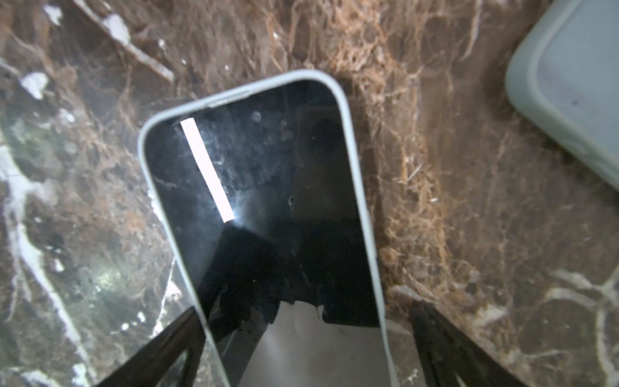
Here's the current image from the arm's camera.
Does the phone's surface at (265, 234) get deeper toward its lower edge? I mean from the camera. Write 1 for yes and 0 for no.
1
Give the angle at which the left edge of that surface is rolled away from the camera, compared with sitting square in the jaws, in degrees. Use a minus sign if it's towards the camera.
2
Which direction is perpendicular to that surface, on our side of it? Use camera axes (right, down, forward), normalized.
[-0.02, 0.28, -0.96]
